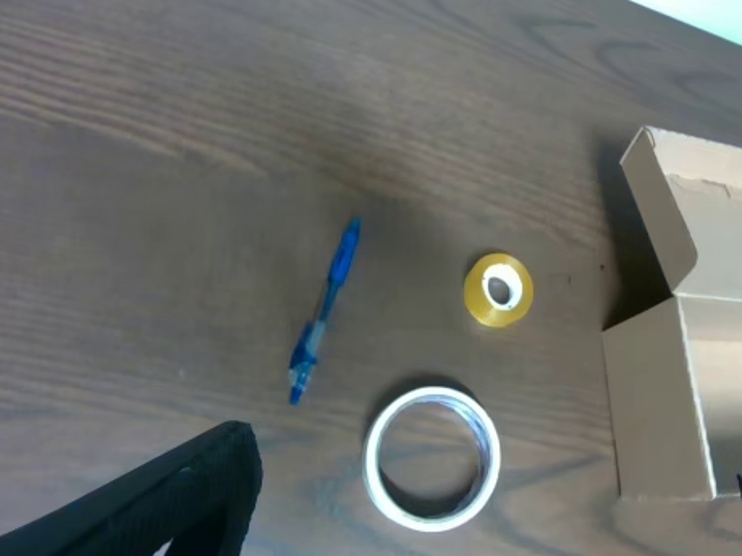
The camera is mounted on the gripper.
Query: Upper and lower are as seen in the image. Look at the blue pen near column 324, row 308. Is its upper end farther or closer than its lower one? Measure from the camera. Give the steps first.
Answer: Ends: upper column 359, row 219; lower column 287, row 403
Axis, lower to upper (right, down, forward): (0.31, -0.89, 0.34)
Result: Farther
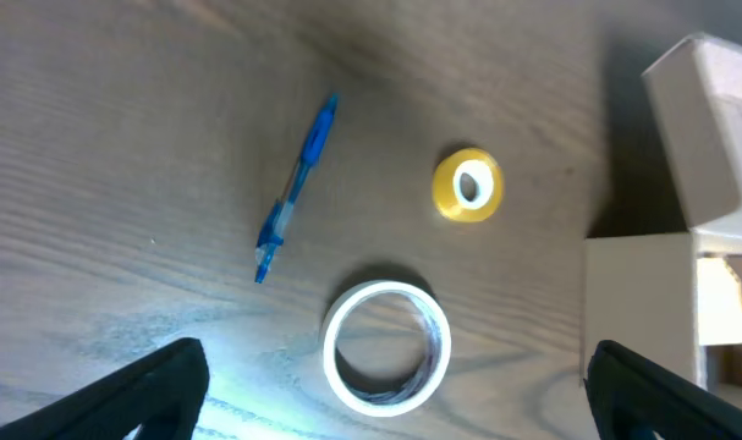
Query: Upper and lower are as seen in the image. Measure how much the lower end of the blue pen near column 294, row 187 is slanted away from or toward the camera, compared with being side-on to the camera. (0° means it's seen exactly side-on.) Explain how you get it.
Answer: Ends: lower column 251, row 280; upper column 337, row 95
Axis, upper to lower (right, down, forward): (-0.38, 0.91, -0.15)
Result: Toward the camera by 9 degrees
